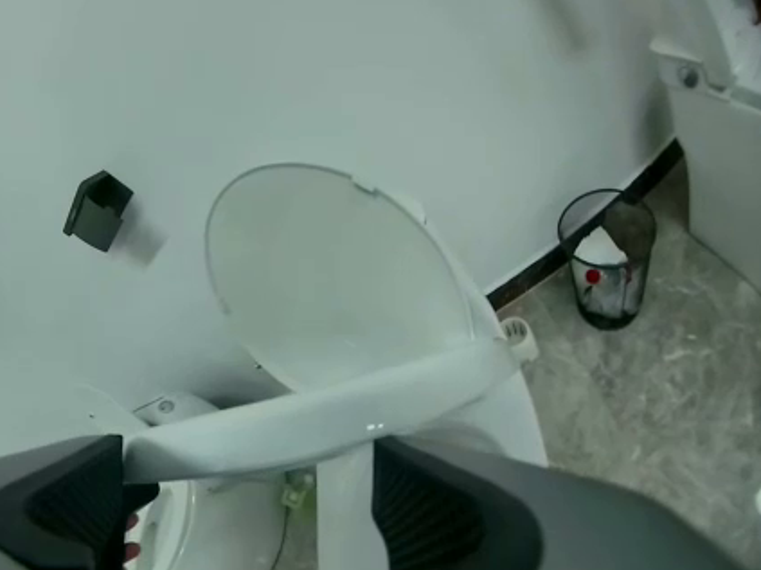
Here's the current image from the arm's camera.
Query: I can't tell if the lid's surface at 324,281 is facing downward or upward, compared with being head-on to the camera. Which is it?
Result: down
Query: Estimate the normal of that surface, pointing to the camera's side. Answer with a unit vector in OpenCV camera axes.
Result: x=0.08, y=0.45, z=-0.89
